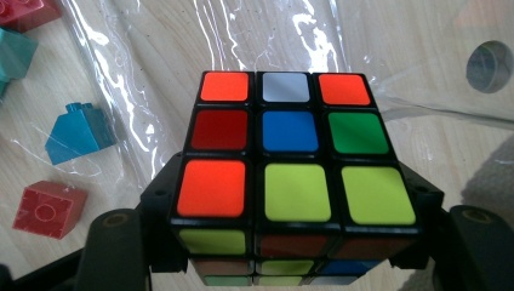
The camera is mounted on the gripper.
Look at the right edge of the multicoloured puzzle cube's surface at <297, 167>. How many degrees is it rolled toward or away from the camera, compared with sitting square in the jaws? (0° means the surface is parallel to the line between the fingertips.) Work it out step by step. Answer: Normal (right, down, forward): (0.01, -0.61, -0.79)
Line between the fingertips: (1.00, 0.01, 0.01)
Result: 0 deg
